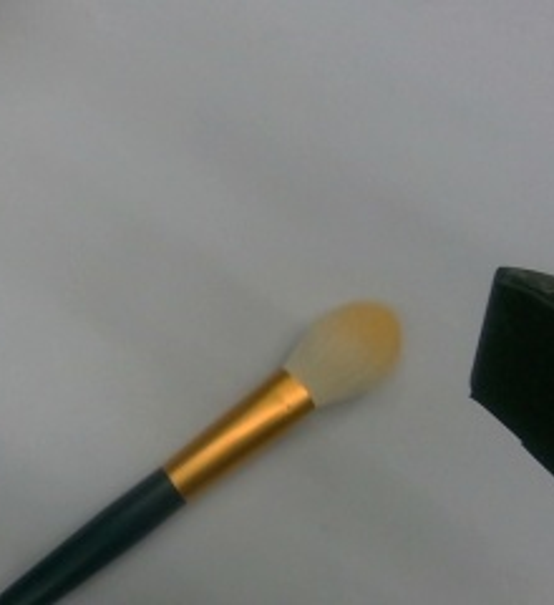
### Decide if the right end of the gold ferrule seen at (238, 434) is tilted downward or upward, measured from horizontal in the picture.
Up

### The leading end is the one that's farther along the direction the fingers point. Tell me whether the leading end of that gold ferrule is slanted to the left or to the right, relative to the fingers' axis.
Right

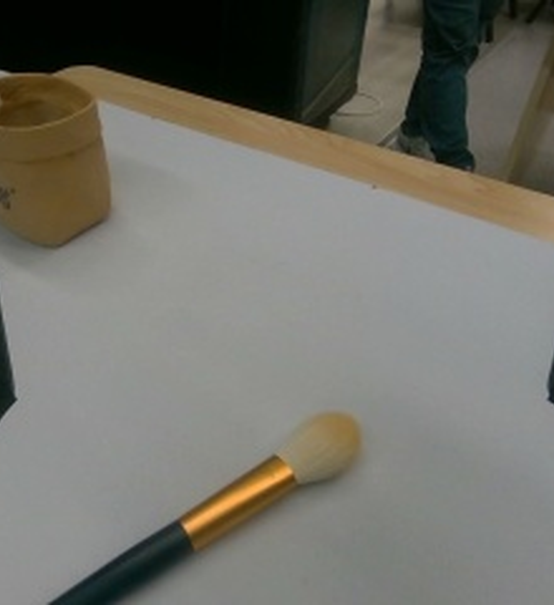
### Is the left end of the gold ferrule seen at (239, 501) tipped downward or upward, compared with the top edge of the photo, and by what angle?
Down by 34 degrees

